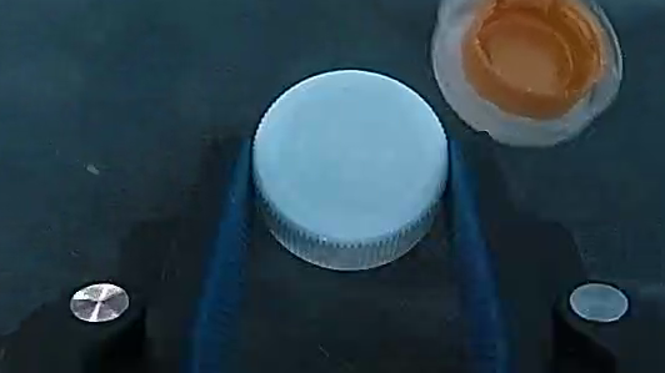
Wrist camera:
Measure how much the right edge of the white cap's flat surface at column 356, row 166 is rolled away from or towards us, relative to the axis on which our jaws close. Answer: 0 degrees
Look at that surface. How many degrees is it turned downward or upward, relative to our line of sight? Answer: up by 24 degrees
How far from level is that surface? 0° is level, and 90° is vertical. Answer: 5 degrees
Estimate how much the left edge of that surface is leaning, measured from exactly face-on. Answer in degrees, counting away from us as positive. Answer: -2
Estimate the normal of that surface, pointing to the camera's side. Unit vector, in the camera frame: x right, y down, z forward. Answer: x=0.00, y=-0.38, z=-0.92
